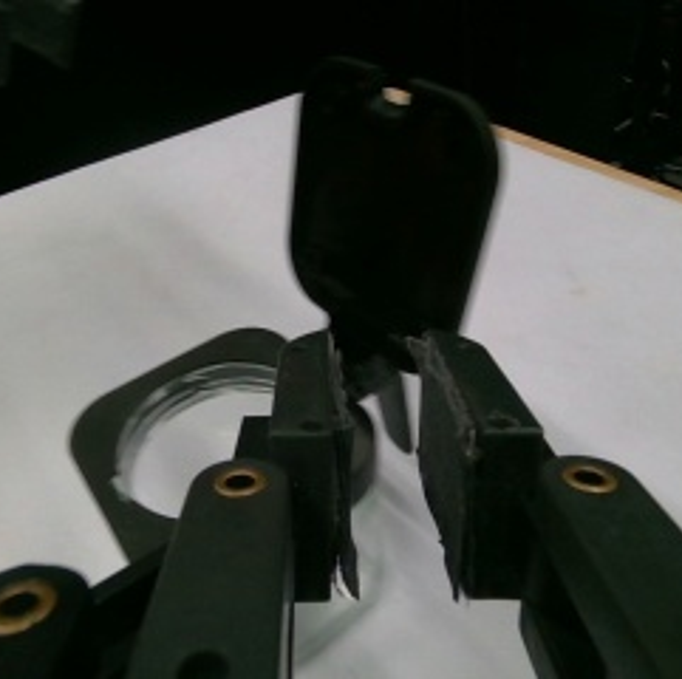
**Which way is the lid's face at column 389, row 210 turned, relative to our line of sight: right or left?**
left

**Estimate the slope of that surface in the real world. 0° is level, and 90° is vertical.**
72 degrees

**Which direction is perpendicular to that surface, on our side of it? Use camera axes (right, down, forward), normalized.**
x=-0.72, y=0.24, z=-0.65

